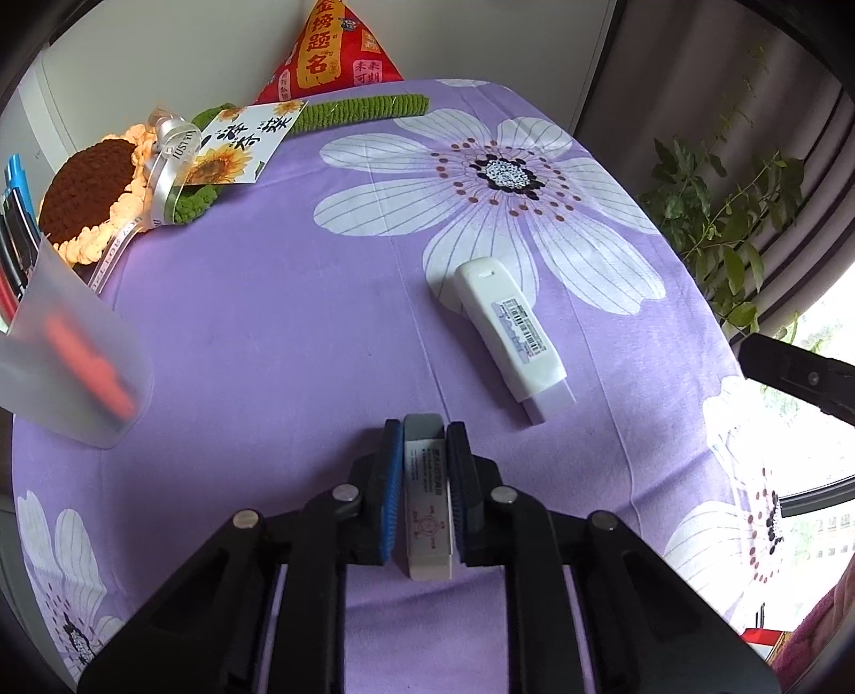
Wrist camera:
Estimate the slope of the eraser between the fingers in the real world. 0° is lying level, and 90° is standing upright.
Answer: 7 degrees
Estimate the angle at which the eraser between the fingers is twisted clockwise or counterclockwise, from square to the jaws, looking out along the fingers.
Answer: 3 degrees counterclockwise
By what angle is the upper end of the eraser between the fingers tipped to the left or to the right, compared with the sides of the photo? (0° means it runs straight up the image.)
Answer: 3 degrees to the left
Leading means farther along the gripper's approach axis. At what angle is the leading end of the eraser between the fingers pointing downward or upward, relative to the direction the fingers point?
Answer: 56 degrees upward
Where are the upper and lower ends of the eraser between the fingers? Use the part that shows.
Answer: [424, 413] and [431, 582]
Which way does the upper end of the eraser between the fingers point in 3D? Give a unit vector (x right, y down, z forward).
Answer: x=-0.04, y=-0.95, z=0.32
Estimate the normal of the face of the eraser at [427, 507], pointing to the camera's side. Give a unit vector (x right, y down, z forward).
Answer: x=0.06, y=-0.31, z=-0.95
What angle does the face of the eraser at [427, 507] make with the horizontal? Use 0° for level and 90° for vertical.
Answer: 7 degrees
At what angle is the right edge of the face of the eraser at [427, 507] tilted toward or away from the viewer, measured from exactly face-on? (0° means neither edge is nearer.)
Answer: 4 degrees away from the viewer
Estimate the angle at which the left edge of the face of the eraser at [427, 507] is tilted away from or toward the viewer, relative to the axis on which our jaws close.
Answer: 3 degrees toward the viewer
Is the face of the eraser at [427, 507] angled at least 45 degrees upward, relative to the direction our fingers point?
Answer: Nope
